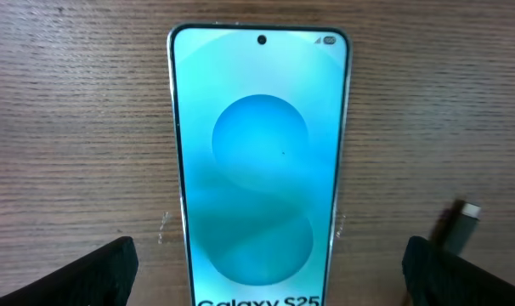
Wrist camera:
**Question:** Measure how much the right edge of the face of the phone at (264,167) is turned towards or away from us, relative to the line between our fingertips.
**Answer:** 7° away

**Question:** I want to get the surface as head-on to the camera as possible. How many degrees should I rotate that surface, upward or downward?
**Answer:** turn it 19° up

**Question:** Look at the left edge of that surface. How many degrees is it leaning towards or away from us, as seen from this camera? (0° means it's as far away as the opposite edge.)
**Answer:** 5° towards

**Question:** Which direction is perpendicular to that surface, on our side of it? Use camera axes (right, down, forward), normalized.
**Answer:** x=0.06, y=0.28, z=-0.96

